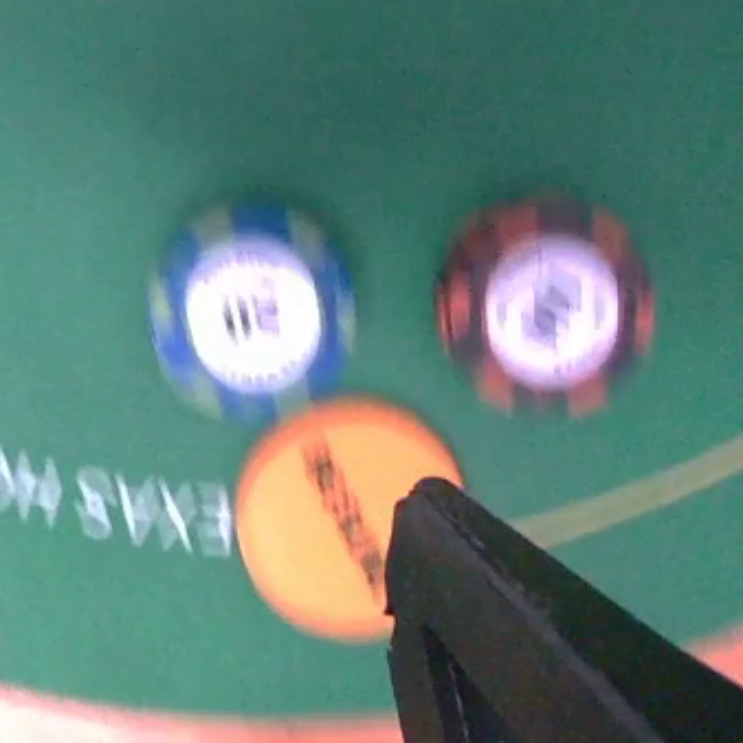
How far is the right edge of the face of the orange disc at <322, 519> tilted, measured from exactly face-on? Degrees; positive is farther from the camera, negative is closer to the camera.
10

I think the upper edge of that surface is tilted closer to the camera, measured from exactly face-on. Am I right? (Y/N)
Y

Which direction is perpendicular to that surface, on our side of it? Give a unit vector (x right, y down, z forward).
(0.23, 0.26, -0.94)

